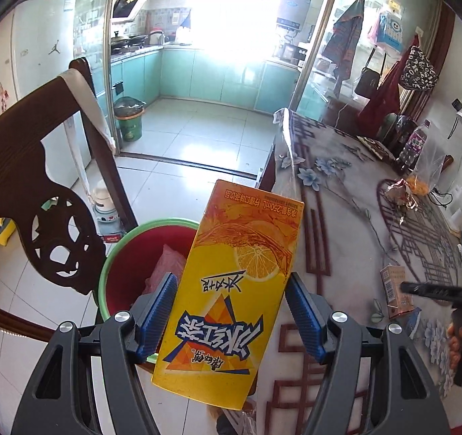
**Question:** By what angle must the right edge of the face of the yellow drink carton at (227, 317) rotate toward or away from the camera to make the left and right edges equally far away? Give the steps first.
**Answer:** Normal (right, down, forward): (-0.01, -0.37, -0.93)
Result: Turn it away from the camera by 1 degree.

